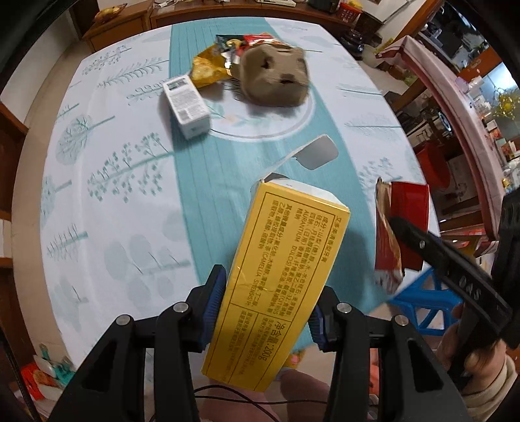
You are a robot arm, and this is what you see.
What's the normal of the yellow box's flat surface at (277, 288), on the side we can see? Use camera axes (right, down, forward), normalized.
[-0.10, -0.03, -0.99]

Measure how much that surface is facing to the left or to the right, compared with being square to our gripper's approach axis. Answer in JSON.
{"direction": "left", "degrees": 7}

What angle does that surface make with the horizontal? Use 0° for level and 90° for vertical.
19°

